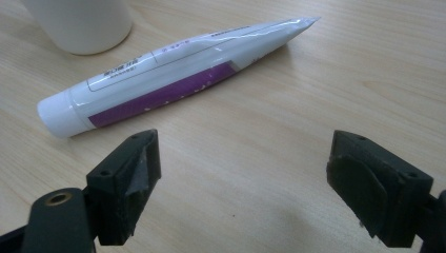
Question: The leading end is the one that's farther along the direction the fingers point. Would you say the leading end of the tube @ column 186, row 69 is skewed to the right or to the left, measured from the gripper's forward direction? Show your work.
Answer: Ends: right column 318, row 18; left column 45, row 124
Axis, left to right (right, down, forward): (0.89, -0.41, 0.19)
Fingers: (-0.01, -0.31, 0.95)
Result: To the right.

